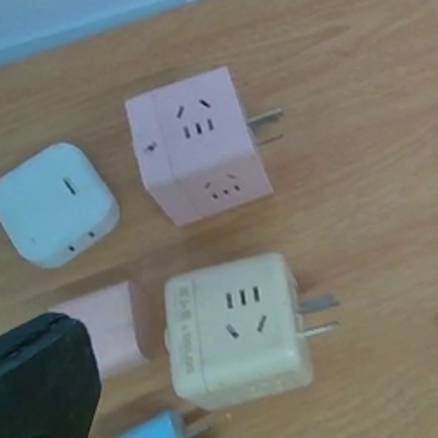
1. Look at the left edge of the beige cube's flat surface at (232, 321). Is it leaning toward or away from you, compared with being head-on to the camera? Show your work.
Normal (right, down, forward): (-0.26, -0.37, -0.89)
Result: Away.
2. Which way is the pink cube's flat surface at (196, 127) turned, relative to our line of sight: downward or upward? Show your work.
Normal (right, down, forward): (-0.26, -0.36, -0.89)
Result: Up.
